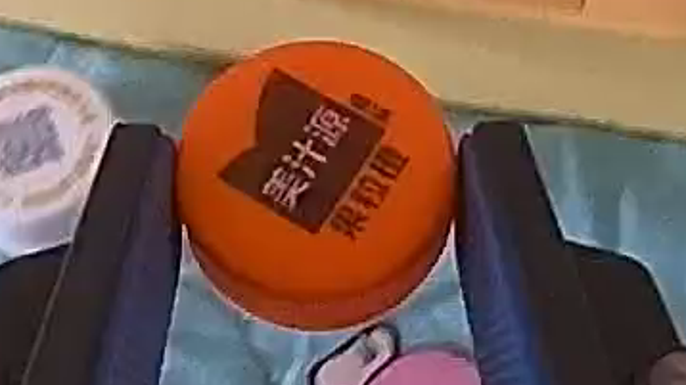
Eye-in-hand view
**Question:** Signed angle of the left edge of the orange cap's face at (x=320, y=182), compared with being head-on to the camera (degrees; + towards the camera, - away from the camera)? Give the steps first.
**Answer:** Normal (right, down, forward): (0.02, -0.32, -0.95)
Result: 0

